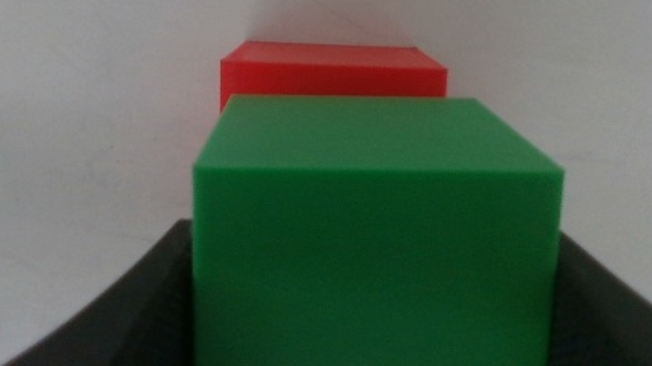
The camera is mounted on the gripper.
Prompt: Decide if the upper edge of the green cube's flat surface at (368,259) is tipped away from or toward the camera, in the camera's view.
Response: Toward

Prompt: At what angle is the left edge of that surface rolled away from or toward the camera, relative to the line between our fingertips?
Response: 2° toward

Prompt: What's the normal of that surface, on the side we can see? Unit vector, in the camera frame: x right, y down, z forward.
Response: x=0.03, y=0.27, z=-0.96

